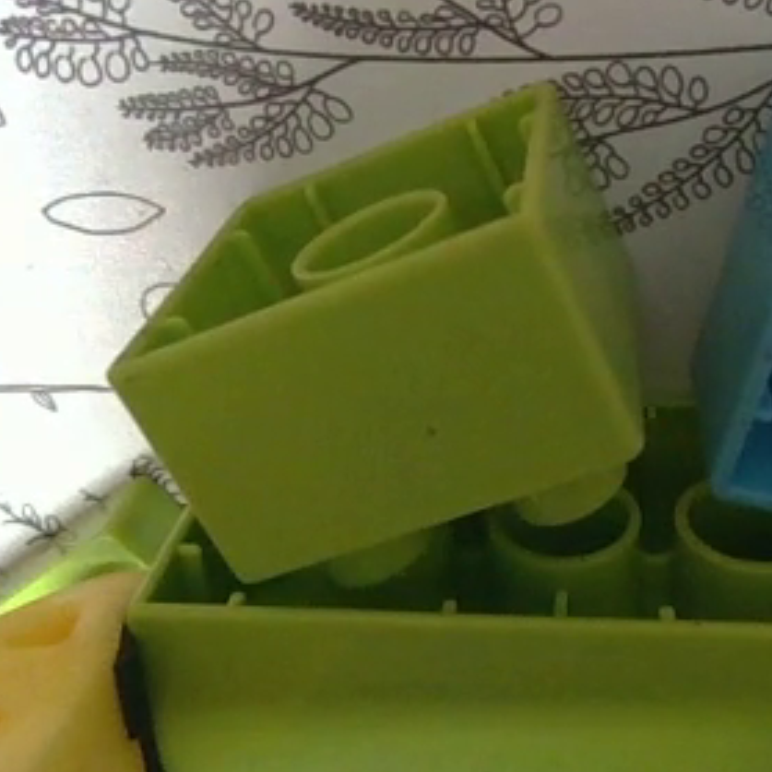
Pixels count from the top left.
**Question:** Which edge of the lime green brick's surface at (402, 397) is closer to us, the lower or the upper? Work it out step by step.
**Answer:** Normal (right, down, forward): (-0.18, 0.49, -0.85)
Result: the upper edge

